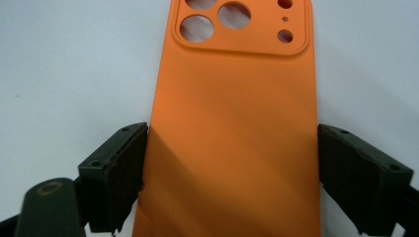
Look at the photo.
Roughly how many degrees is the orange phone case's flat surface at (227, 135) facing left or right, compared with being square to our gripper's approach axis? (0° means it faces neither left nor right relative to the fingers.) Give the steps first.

Normal (right, down, forward): x=-0.02, y=-0.24, z=-0.97
Fingers: x=-0.01, y=-0.31, z=0.95
Result: Left by 2 deg

